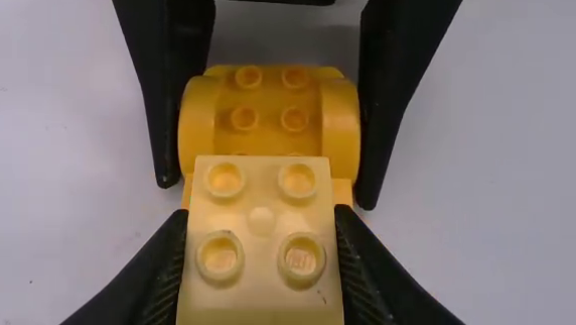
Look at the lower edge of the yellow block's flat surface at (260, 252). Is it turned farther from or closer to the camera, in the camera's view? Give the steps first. Normal (right, down, forward): x=0.03, y=-0.41, z=-0.91
Result: closer to the camera
